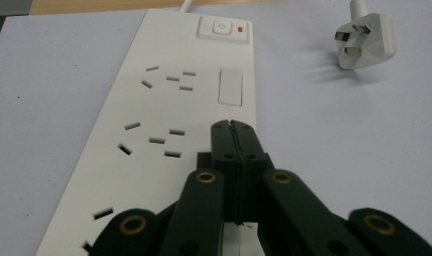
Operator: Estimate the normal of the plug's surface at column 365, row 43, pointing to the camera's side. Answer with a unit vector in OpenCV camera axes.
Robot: (-0.84, 0.15, -0.52)
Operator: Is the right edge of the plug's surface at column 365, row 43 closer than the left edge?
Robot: Yes
